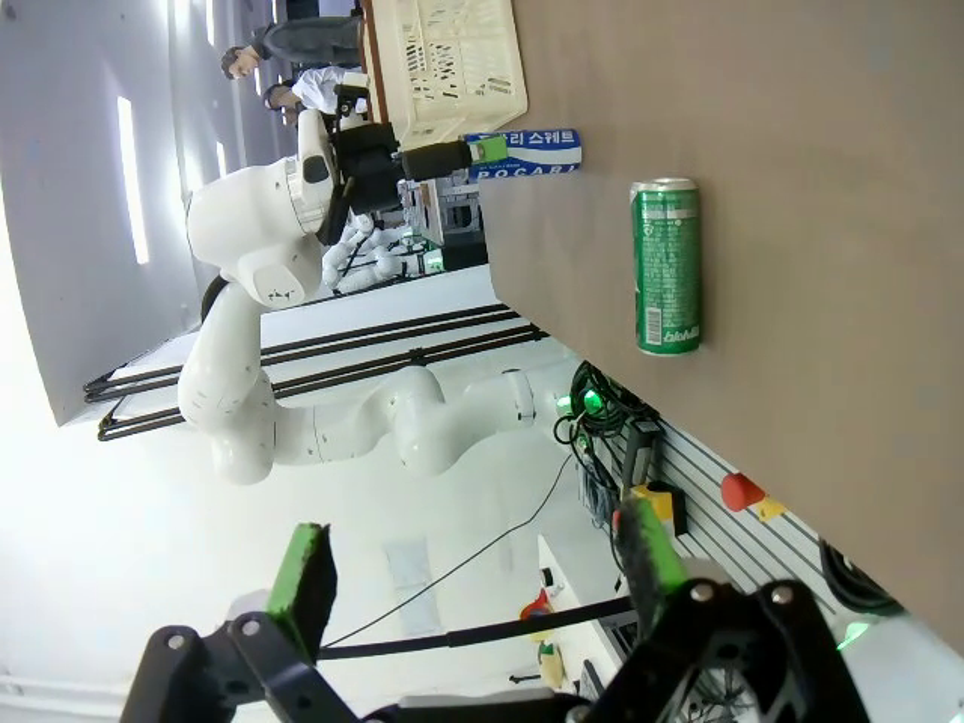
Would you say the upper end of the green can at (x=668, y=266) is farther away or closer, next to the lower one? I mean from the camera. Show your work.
Ends: upper (x=664, y=178); lower (x=668, y=354)
Axis, lower to upper (right, down, forward): [-0.11, -0.94, -0.33]
Result: closer
